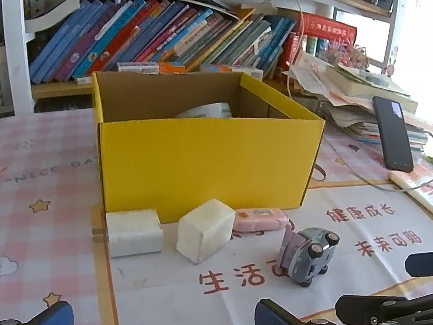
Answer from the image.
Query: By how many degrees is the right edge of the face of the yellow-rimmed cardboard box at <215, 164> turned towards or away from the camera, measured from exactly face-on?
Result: 24 degrees away from the camera
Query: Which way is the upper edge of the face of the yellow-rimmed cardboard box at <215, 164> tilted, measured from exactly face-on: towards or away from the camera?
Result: Towards the camera
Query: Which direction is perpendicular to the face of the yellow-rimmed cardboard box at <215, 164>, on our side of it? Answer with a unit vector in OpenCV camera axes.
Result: [0.35, 0.48, -0.80]
